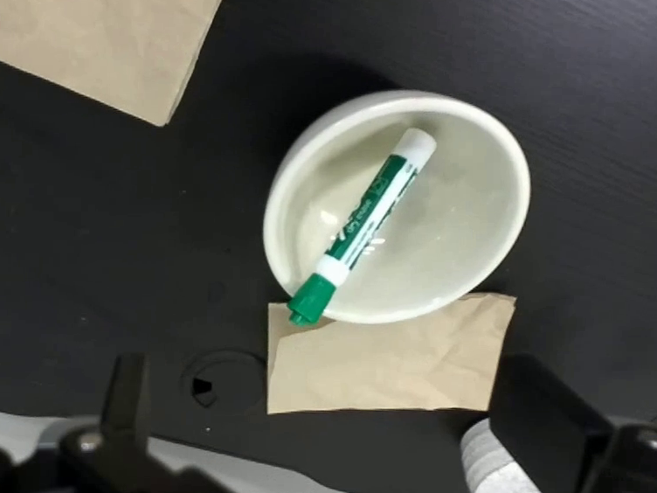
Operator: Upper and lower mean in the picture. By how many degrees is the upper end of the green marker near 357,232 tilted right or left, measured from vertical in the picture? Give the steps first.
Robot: Ends: upper 424,132; lower 295,324
Result: Right by 34°
